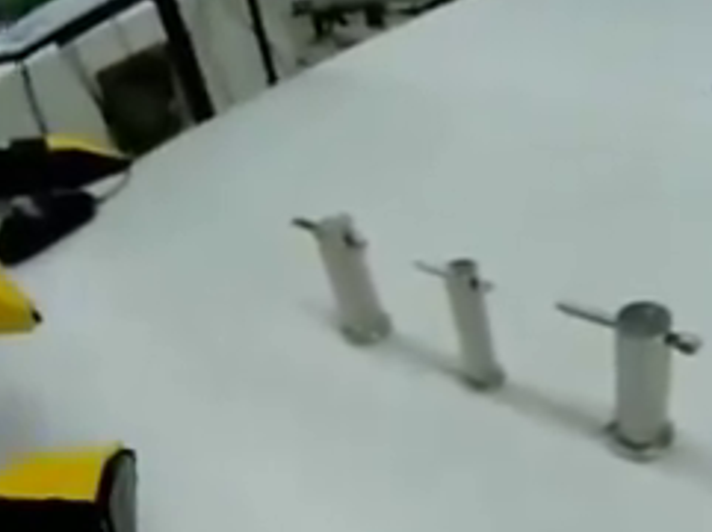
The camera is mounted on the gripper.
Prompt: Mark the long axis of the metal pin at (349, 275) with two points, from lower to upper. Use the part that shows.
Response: (371, 342) and (328, 208)

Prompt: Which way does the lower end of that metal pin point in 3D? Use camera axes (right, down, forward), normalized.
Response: x=0.25, y=0.80, z=0.54

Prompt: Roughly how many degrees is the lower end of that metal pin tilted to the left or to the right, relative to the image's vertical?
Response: 18 degrees right

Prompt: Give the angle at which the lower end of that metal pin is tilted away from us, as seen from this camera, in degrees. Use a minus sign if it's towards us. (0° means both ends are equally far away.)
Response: 34

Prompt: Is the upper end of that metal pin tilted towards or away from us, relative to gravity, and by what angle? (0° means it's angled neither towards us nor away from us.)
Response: 1 degree away

